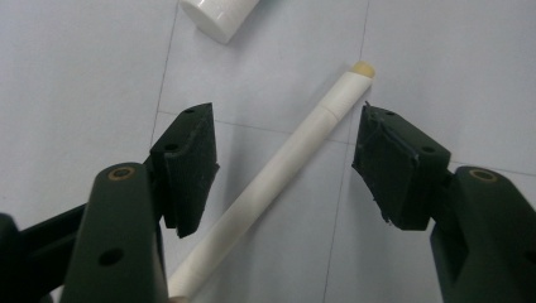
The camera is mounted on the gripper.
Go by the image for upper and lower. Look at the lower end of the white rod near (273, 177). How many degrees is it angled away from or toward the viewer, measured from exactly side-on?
Toward the viewer by 2 deg
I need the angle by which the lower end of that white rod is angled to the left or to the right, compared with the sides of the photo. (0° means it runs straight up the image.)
To the left by 40 deg
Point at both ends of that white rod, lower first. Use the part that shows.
(172, 297) and (368, 64)
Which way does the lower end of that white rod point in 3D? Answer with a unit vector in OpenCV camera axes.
[-0.64, 0.76, -0.08]
